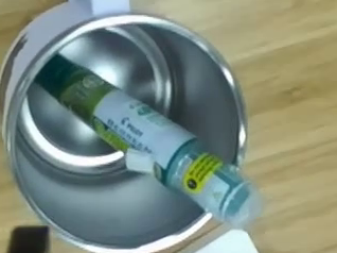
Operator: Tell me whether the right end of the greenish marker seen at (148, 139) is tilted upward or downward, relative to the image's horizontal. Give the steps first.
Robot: Ends: right (254, 213); left (43, 65)
Result: Downward.
